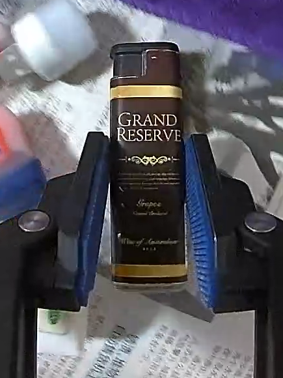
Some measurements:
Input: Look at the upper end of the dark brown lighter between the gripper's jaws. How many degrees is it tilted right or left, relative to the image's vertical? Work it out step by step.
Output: Ends: upper x=141, y=42; lower x=153, y=290
Result: Left by 3°.
